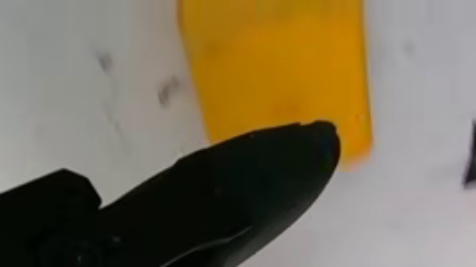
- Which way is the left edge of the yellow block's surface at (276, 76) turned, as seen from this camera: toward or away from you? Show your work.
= Normal (right, down, forward): [0.13, 0.47, -0.87]
Result: toward
